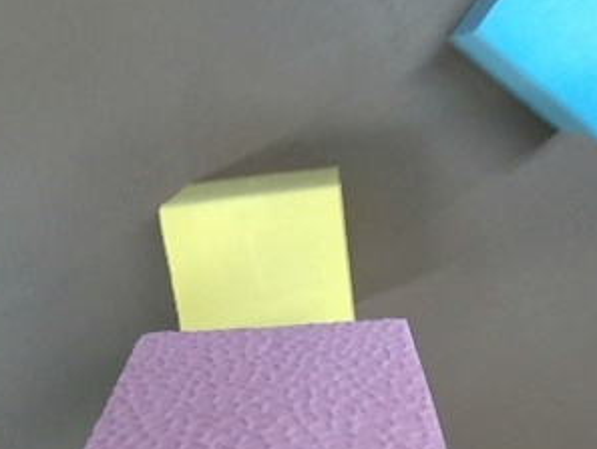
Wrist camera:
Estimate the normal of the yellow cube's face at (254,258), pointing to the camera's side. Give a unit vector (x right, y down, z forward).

(-0.04, 0.17, -0.98)

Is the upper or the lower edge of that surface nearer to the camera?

The upper edge.

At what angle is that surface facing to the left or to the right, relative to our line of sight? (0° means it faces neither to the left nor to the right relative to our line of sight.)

To the left by 5°.

